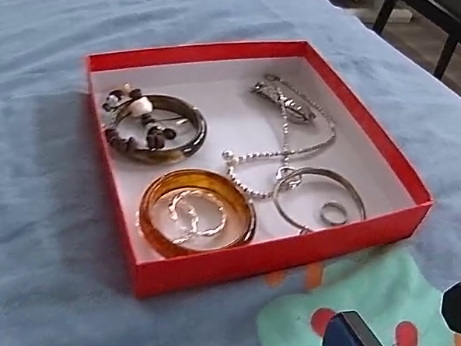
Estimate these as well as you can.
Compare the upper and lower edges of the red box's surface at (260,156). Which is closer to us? Lower
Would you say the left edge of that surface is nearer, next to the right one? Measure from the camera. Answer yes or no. Yes
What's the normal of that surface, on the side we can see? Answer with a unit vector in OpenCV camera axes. x=0.17, y=-0.70, z=-0.69
